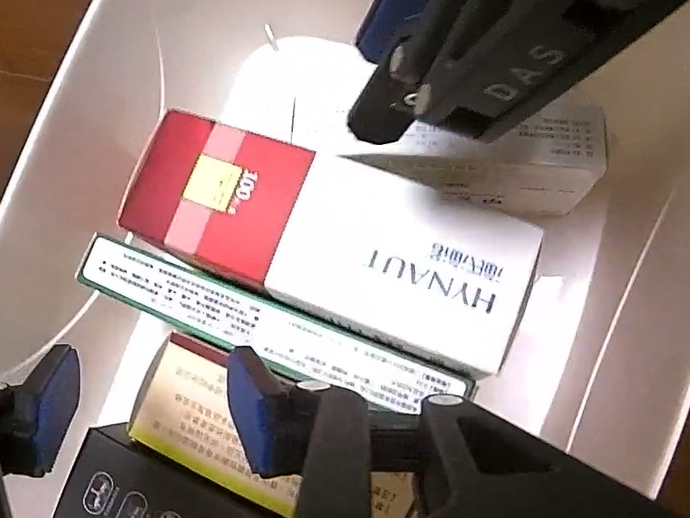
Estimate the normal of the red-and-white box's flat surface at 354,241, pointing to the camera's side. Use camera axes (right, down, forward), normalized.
(-0.12, -0.19, -0.97)

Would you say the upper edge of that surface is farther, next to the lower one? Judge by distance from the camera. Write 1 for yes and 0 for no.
1

